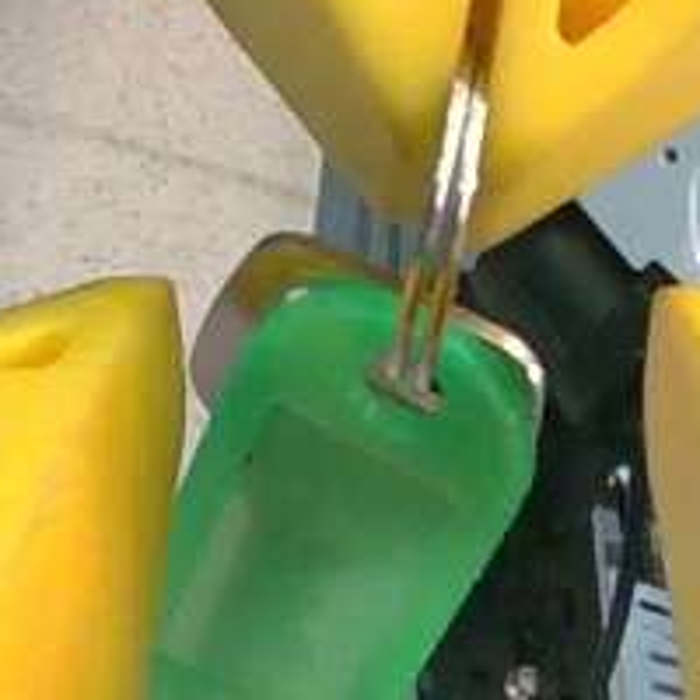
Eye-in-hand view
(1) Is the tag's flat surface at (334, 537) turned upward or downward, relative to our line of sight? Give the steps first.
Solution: Normal (right, down, forward): [0.03, 0.57, -0.82]
Result: down
